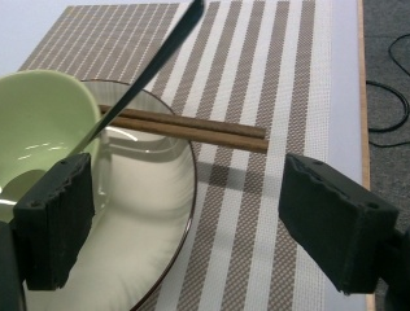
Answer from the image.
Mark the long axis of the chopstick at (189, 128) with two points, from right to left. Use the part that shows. (268, 141) and (113, 116)
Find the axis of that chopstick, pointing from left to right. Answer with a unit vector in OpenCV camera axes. (0.97, 0.19, -0.18)
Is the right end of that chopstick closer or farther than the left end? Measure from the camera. Closer
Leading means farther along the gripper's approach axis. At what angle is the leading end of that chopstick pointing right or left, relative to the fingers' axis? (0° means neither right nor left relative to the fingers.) Left by 68°
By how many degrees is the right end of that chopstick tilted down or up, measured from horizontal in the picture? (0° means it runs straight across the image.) Down by 9°
